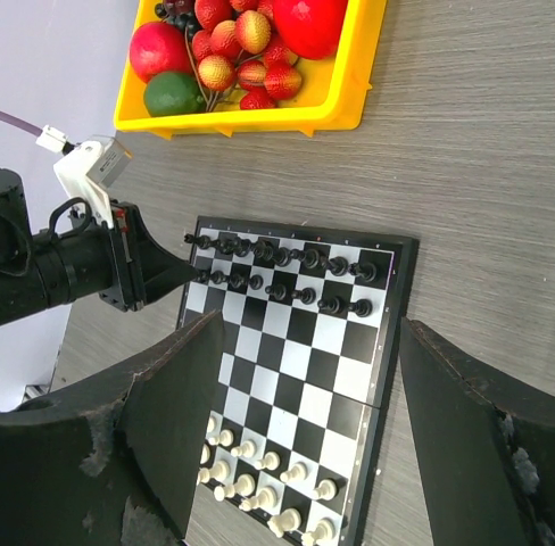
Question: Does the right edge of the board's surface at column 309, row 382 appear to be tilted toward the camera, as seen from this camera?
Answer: Yes

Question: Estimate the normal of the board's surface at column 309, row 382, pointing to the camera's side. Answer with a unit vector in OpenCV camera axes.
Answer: (-0.65, -0.13, -0.75)

